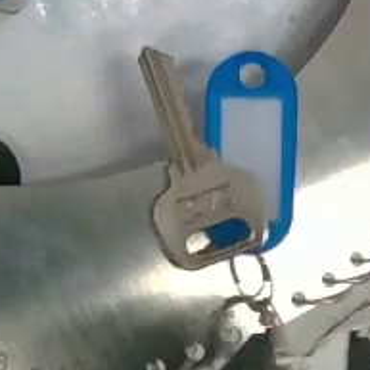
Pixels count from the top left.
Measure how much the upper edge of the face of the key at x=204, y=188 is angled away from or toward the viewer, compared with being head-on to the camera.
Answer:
toward the viewer by 7 degrees
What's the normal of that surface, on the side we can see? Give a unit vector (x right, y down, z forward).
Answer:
x=-0.01, y=0.12, z=-0.99
